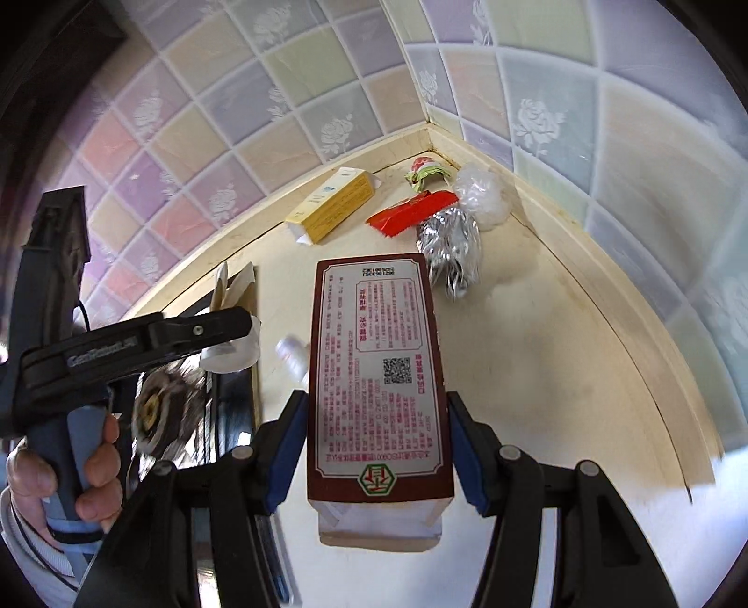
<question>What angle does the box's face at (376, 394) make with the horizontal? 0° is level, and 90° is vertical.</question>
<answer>17°</answer>
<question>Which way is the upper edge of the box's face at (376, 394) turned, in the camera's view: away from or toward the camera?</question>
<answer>away</answer>
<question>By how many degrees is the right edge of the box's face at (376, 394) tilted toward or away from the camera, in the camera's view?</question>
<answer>toward by 4°</answer>
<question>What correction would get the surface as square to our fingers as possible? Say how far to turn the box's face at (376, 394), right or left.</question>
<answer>turn it right by 6°</answer>
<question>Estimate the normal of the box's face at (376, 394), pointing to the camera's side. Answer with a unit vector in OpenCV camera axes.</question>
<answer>[-0.08, -0.54, -0.84]</answer>
